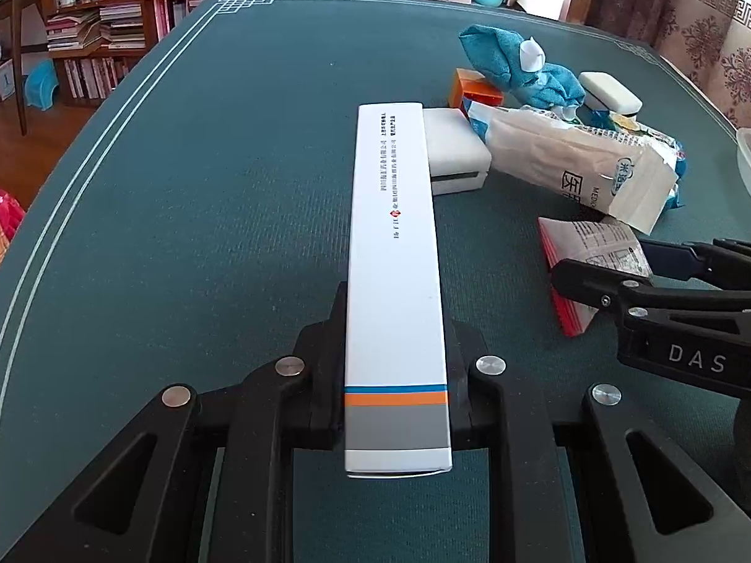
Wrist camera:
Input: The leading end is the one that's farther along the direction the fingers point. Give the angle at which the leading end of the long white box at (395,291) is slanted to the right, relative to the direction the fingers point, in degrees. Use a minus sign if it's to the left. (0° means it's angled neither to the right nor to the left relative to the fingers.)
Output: -2
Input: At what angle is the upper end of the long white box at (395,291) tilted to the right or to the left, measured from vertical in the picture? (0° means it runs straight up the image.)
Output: 2 degrees left.
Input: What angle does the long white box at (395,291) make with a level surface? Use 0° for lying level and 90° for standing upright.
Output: 5 degrees.
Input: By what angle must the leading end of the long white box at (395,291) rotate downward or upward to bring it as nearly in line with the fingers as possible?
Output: Turn it 34 degrees down.
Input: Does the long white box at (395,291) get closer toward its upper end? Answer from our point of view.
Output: Nope.
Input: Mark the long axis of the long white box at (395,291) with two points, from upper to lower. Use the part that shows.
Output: (390,103) and (401,477)
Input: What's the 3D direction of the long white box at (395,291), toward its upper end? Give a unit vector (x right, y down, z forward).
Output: (0.00, -0.89, 0.46)
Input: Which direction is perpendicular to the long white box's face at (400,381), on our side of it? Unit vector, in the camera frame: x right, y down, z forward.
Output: (-0.06, -0.51, -0.86)
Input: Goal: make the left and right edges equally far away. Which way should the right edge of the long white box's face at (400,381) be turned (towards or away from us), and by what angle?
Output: 0 degrees.
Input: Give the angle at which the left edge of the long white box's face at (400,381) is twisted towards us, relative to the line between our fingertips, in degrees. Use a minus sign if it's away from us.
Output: -2
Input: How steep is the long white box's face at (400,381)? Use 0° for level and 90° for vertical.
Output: 8 degrees.
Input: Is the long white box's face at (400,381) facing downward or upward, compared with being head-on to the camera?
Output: Up.
